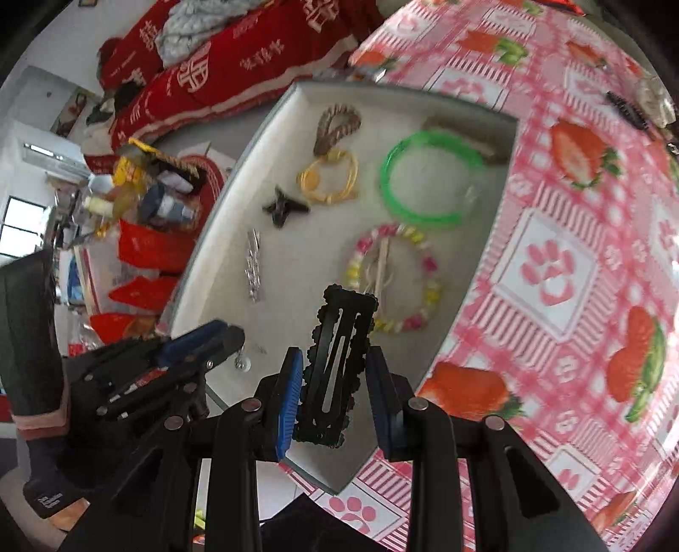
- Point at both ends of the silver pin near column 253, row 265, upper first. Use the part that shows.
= column 253, row 229 and column 254, row 302
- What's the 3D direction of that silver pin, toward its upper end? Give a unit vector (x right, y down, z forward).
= [-0.08, -0.98, 0.19]
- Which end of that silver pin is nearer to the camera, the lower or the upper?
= lower
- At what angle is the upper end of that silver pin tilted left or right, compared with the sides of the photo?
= 1 degree left
